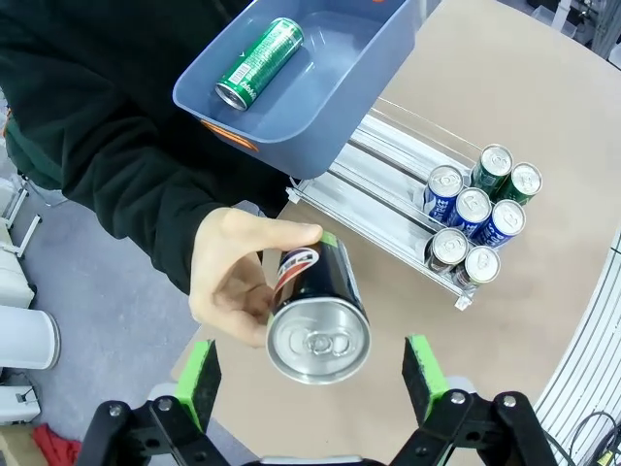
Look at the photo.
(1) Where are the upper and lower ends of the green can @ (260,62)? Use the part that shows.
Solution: (295,23) and (227,103)
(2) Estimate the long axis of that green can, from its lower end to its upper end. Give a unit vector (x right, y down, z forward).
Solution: (0.54, -0.83, 0.11)
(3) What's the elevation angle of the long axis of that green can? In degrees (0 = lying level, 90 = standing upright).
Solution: 1°
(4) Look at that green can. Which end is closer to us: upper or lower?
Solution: lower
